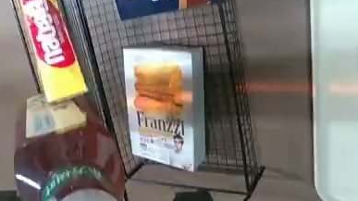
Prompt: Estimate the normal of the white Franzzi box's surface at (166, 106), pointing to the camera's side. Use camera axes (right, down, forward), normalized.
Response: (-0.44, 0.34, -0.83)

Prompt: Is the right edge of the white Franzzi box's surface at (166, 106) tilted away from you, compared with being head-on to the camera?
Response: No

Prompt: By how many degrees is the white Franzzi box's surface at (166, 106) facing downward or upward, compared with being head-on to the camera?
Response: 24° down

